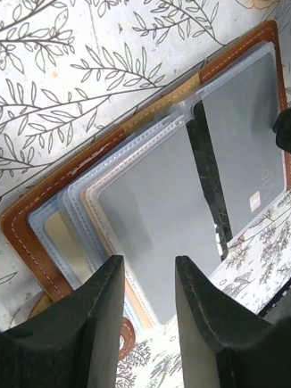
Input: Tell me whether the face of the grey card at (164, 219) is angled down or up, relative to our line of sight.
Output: down
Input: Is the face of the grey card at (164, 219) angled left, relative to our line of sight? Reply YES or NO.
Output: NO
